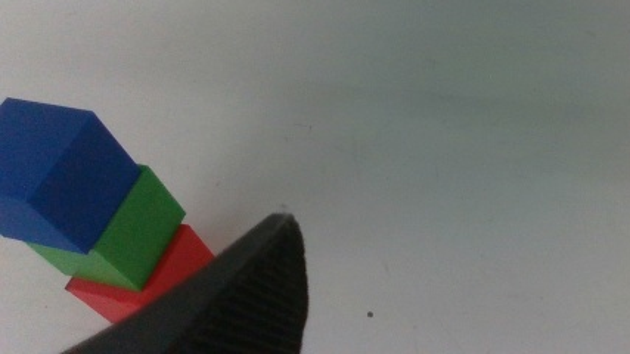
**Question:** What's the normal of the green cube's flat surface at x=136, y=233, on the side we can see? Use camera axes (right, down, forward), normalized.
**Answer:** x=0.86, y=0.17, z=-0.49

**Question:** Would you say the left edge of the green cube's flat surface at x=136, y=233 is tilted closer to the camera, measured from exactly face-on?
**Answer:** Yes.

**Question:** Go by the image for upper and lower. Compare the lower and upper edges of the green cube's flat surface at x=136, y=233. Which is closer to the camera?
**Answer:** The upper edge.

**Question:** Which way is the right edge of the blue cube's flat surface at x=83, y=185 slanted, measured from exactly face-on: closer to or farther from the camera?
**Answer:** Farther from the camera.

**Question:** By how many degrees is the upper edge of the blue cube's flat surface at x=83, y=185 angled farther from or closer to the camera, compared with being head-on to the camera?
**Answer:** Closer to the camera by 10°.

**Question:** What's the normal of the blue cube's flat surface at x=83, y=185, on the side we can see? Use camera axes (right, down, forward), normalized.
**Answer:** x=0.83, y=0.12, z=-0.55

